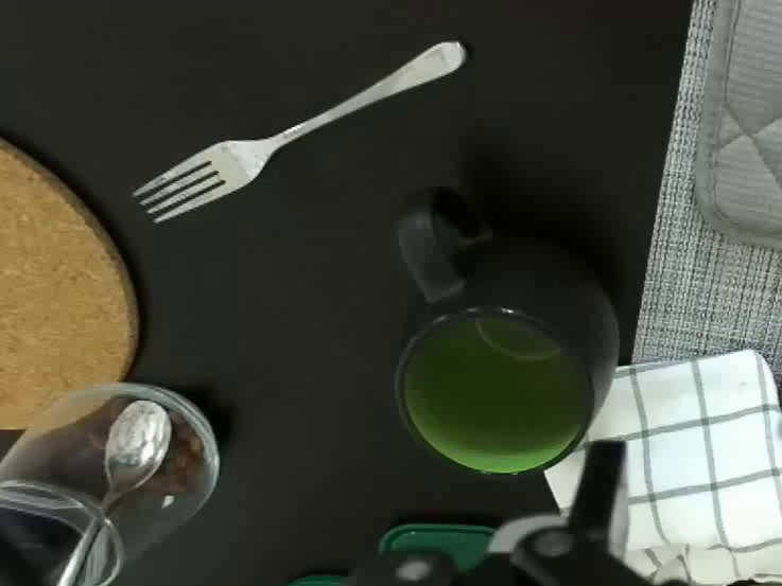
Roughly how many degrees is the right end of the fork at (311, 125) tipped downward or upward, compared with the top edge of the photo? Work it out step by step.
Ends: right (465, 48); left (143, 209)
Result: Up by 27°

